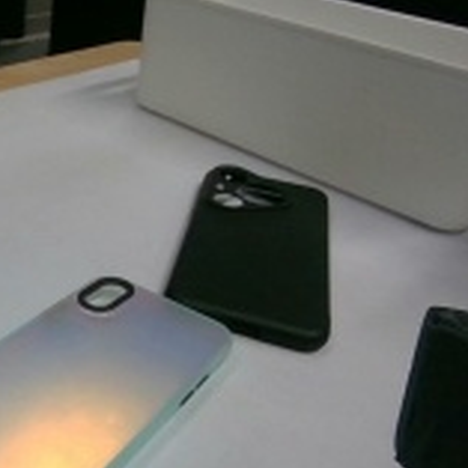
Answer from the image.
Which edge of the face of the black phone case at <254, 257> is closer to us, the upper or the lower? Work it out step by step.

Normal (right, down, forward): x=0.23, y=-0.84, z=-0.48
Result: Lower

